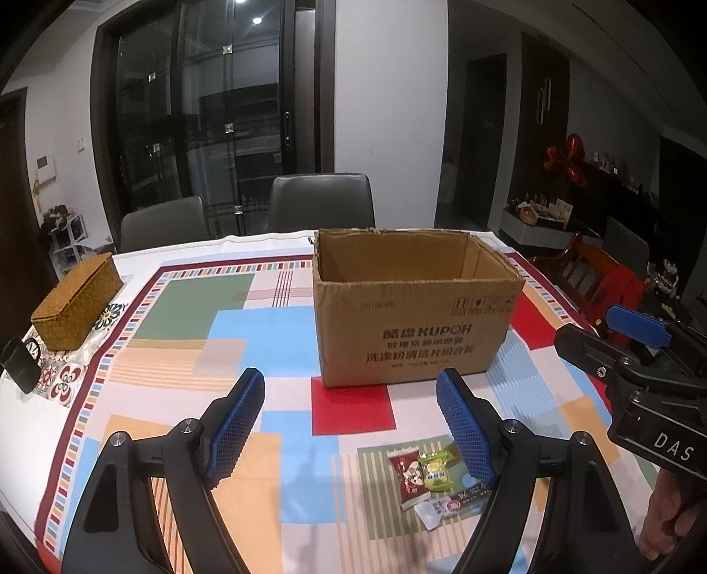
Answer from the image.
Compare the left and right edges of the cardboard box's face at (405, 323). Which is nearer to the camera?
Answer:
left
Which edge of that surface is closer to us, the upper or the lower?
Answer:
upper
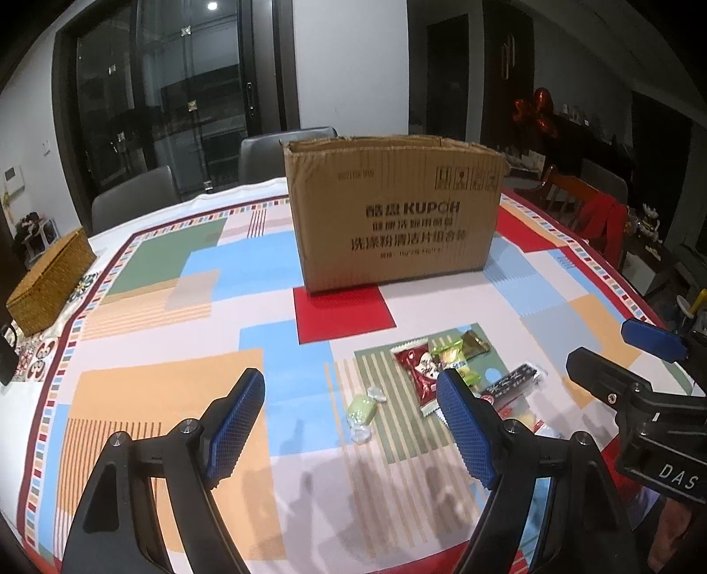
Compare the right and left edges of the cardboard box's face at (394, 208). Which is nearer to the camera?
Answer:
left
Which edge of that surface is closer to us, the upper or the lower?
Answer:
upper
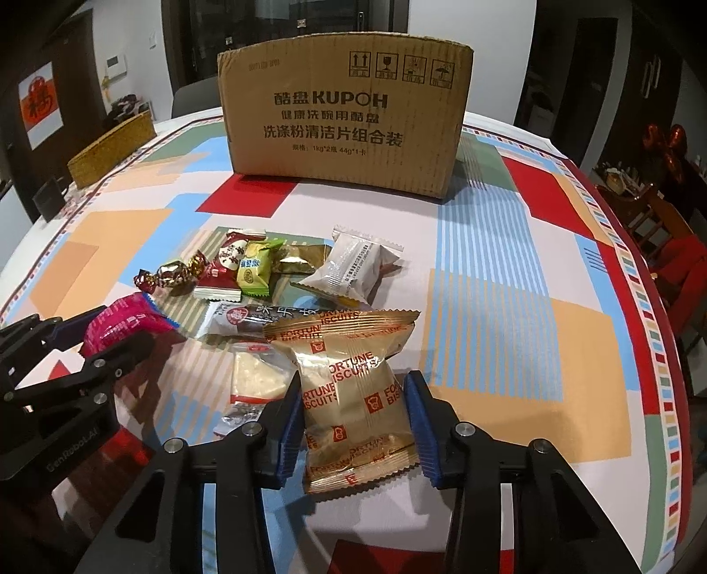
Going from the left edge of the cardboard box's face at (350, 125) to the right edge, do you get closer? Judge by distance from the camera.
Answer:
yes
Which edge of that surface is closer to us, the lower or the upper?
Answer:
upper
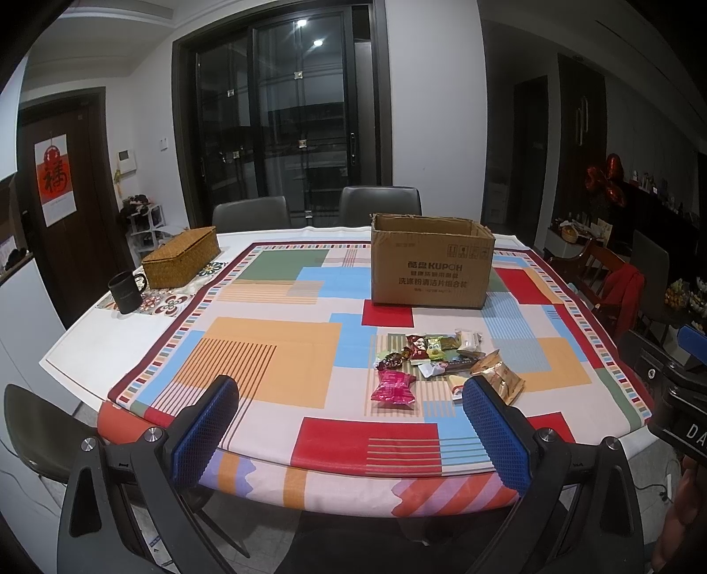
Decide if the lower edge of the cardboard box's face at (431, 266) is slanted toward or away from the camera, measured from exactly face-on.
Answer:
away
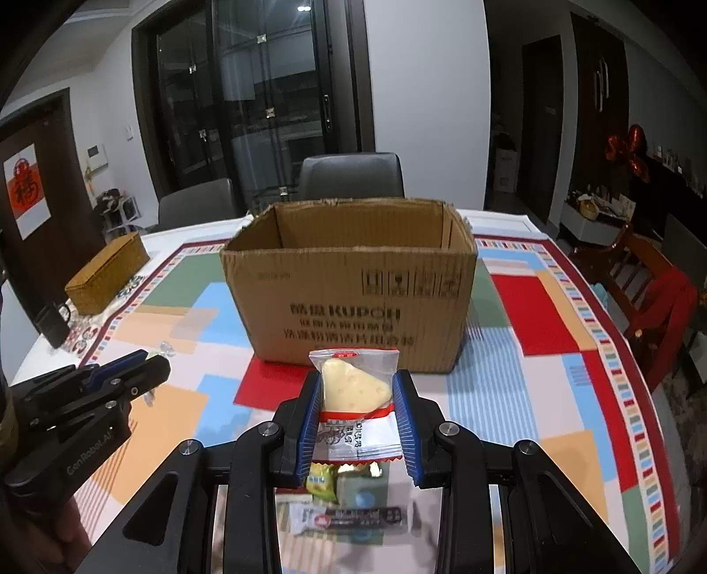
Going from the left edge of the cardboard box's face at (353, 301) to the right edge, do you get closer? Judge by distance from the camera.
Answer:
yes
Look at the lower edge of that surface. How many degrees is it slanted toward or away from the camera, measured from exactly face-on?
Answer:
38° away
